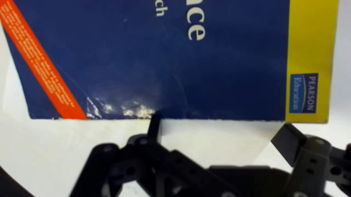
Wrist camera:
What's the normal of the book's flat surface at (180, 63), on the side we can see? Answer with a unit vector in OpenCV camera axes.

[-0.26, 0.29, -0.92]

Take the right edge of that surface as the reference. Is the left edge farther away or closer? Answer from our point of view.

Farther away

